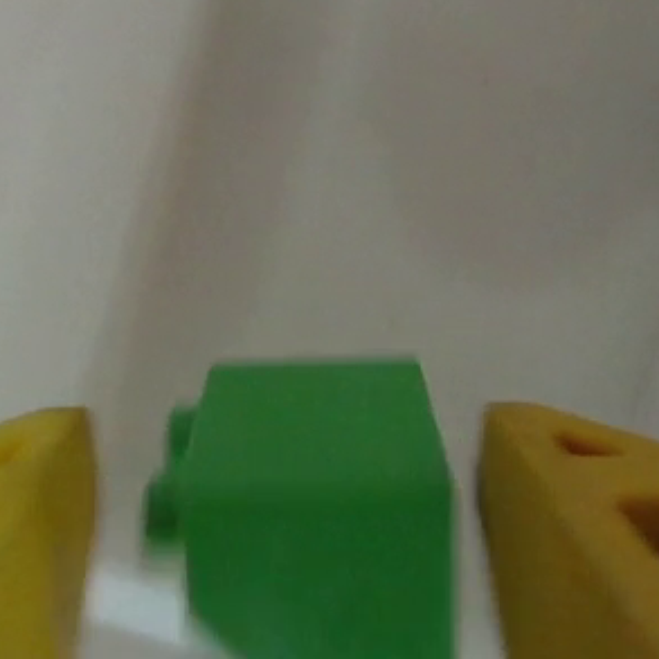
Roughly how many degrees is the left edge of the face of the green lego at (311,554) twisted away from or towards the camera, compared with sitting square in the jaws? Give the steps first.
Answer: Normal (right, down, forward): x=-0.06, y=0.29, z=-0.95
Line between the fingertips: x=1.00, y=-0.02, z=0.05
Result: away by 6°
